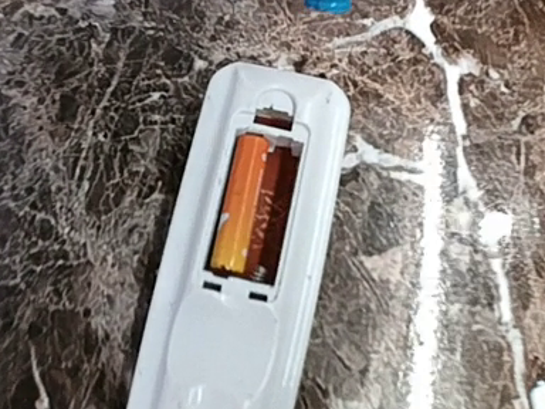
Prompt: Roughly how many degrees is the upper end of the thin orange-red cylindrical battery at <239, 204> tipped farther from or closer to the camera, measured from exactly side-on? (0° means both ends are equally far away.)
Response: Farther by 15°.

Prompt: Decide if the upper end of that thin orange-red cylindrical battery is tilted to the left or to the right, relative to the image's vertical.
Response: Right.

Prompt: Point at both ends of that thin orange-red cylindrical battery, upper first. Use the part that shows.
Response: <254, 135> and <225, 273>

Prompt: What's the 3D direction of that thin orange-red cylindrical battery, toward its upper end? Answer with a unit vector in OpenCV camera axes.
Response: (0.18, -0.95, 0.26)

